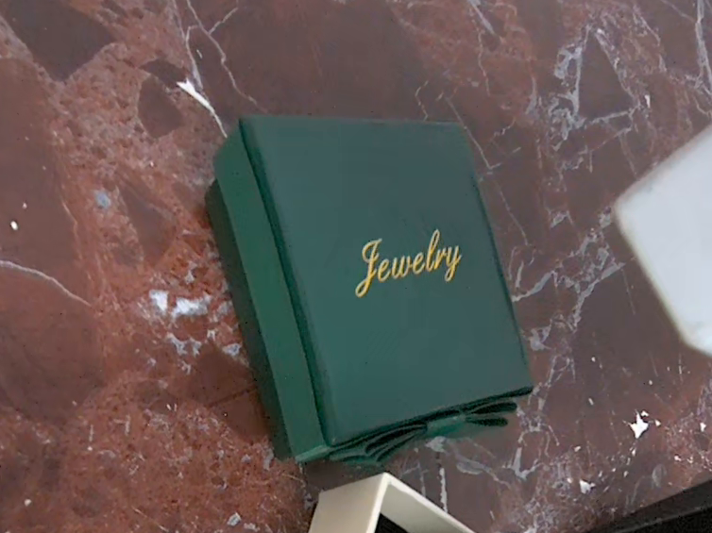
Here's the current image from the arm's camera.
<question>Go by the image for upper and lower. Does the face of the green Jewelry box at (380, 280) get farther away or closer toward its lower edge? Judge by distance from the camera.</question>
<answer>Closer.</answer>
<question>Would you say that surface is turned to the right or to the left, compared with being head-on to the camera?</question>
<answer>Right.</answer>
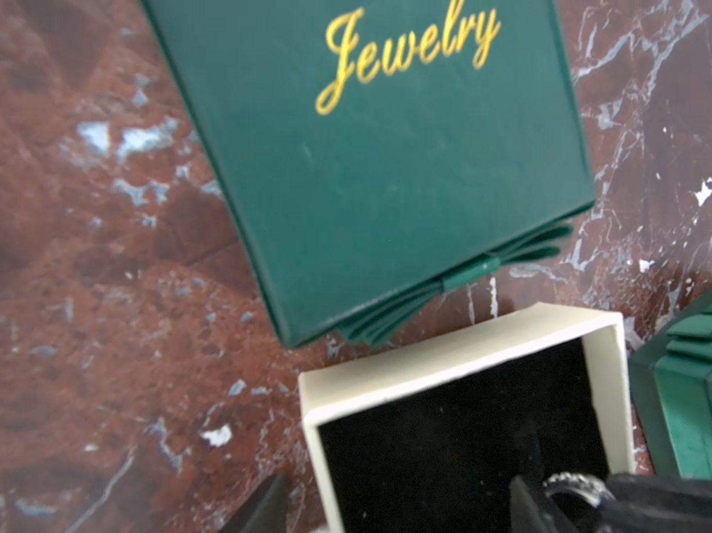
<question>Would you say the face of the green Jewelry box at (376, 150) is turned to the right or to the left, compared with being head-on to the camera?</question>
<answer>Right.</answer>
